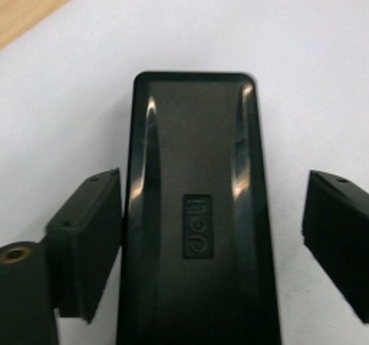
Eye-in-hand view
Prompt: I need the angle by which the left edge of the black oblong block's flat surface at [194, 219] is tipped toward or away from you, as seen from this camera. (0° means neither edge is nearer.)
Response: 3 degrees toward

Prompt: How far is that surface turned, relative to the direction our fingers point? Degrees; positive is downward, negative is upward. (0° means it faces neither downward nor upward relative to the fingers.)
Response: -38

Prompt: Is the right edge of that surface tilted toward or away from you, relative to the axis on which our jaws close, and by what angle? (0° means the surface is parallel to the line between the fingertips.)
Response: 1 degree away

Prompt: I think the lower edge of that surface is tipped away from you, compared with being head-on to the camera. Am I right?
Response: no

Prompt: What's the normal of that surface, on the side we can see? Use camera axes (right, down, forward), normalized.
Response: [0.02, -0.35, -0.93]

